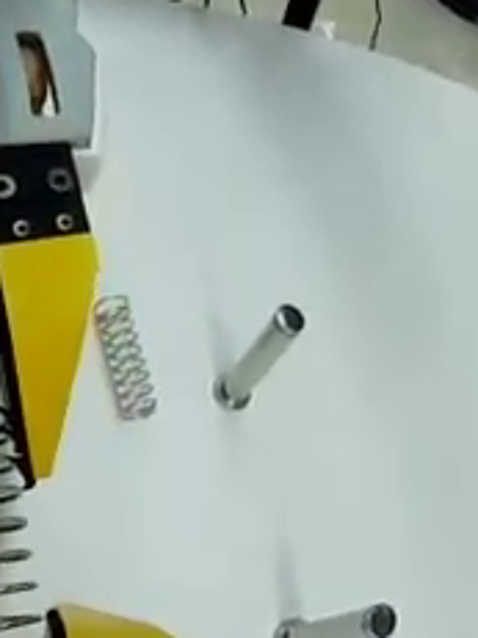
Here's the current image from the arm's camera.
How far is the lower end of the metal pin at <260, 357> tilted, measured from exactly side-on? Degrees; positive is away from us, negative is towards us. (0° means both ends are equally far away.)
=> 51
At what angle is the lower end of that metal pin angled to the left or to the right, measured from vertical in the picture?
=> Left by 38 deg
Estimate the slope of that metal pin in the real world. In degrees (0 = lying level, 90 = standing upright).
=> 88 deg
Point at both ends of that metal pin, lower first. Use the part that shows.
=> <222, 404> and <297, 308>
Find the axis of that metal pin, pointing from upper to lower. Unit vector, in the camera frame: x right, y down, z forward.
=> [-0.37, 0.55, 0.75]
